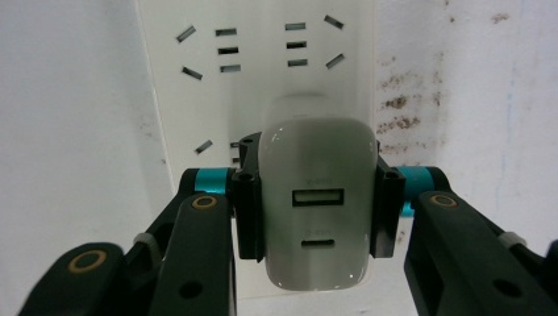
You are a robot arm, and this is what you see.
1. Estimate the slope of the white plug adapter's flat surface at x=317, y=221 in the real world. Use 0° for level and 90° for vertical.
4 degrees
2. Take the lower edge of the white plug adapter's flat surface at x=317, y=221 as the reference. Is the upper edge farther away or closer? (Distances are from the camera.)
Closer
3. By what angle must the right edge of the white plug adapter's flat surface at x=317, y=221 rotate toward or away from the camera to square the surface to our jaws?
0 degrees
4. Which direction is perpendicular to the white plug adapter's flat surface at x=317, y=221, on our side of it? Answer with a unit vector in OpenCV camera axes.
[0.01, 0.24, -0.97]
